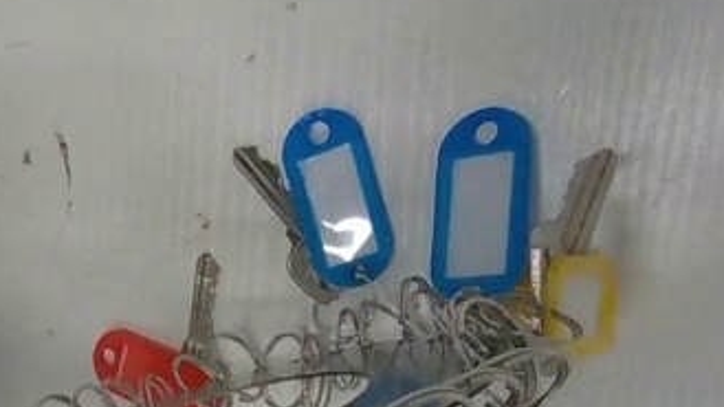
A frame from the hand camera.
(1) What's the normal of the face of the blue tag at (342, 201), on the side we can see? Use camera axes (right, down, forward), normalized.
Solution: x=-0.34, y=0.02, z=-0.94
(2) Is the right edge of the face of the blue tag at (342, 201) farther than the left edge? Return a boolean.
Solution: false
